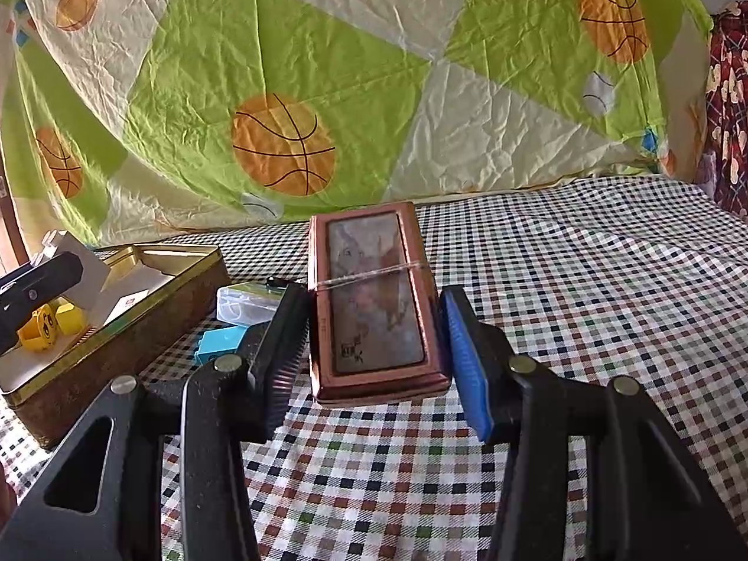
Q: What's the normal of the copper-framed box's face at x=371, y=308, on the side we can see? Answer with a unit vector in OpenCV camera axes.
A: (-0.13, -0.49, -0.86)
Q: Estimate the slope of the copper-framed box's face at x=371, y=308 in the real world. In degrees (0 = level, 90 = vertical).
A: 32 degrees
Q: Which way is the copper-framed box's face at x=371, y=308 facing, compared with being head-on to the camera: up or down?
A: up
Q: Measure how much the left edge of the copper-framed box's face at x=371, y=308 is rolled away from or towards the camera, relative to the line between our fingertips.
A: away from the camera by 8 degrees
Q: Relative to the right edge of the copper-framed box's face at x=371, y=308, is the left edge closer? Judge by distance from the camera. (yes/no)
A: no
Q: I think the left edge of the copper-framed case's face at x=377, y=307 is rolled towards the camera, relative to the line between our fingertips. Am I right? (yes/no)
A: no
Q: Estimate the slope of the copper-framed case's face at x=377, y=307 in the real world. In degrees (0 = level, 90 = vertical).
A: 32 degrees
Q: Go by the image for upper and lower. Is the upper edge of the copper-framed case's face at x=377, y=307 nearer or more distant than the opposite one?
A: more distant
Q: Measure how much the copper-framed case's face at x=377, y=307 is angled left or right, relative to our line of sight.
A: left by 8 degrees
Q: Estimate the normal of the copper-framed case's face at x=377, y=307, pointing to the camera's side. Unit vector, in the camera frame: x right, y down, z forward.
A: (-0.13, -0.49, -0.86)
